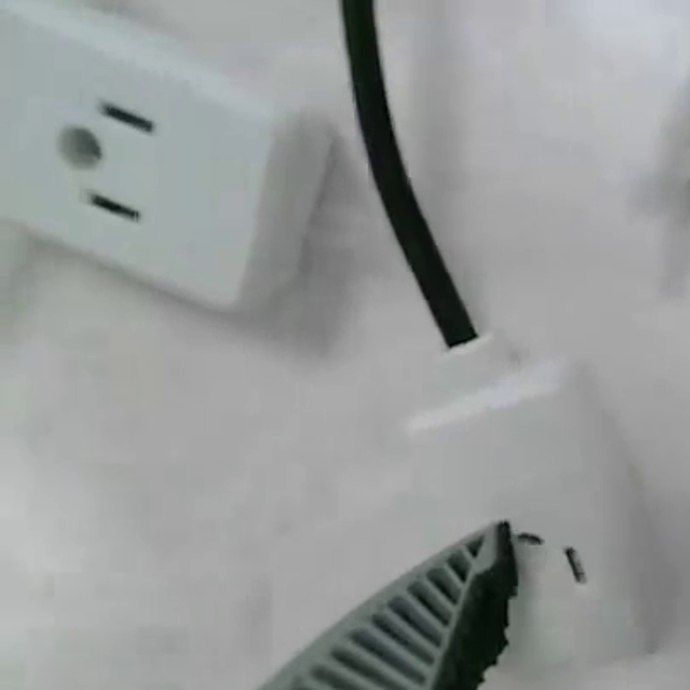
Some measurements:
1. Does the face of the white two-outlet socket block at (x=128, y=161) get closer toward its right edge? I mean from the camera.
Yes.
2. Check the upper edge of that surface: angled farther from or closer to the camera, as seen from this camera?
Closer.
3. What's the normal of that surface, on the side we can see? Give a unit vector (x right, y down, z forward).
(-0.26, 0.32, -0.91)
